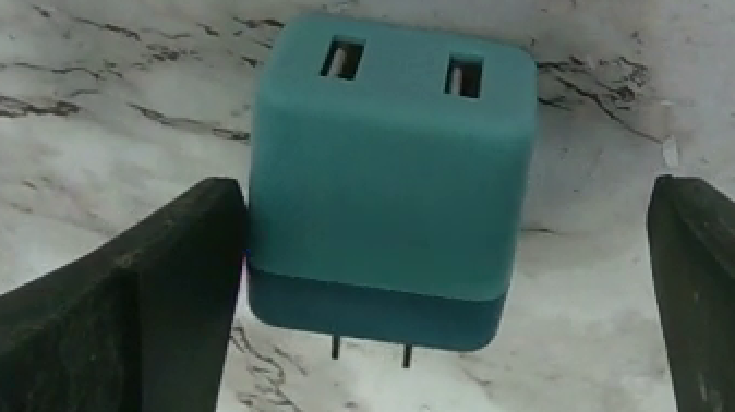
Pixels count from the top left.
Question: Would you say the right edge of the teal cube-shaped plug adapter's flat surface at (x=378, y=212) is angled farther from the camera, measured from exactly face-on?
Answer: no

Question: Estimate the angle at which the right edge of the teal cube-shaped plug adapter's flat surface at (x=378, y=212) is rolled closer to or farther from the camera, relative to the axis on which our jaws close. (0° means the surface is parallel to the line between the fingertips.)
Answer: 3 deg closer

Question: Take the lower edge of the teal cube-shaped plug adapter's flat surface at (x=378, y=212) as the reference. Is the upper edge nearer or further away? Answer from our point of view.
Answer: nearer

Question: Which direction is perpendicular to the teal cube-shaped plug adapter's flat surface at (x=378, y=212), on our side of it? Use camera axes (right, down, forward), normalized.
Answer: (-0.15, 0.48, -0.87)

